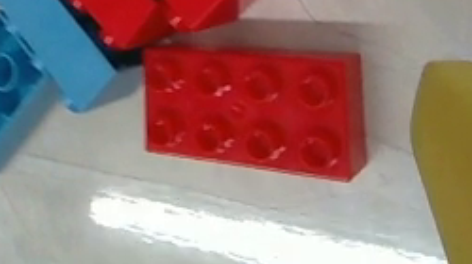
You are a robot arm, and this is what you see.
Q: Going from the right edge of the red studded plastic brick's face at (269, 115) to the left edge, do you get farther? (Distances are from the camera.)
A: Yes.
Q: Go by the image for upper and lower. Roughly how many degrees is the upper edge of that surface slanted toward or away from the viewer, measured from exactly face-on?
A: Toward the viewer by 11°.
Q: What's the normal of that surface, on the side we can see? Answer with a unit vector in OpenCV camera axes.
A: [-0.37, 0.19, -0.91]
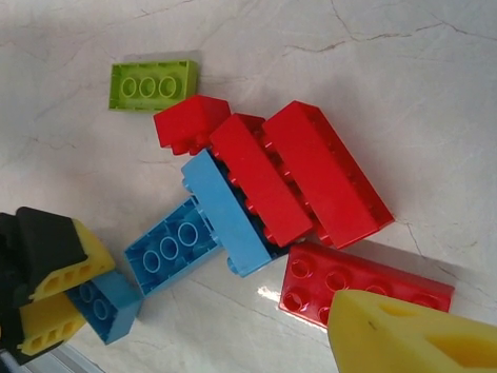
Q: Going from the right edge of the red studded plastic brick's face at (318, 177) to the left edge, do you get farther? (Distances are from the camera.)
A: Yes.
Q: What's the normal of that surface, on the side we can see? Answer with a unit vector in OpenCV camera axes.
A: [-0.43, 0.03, -0.90]
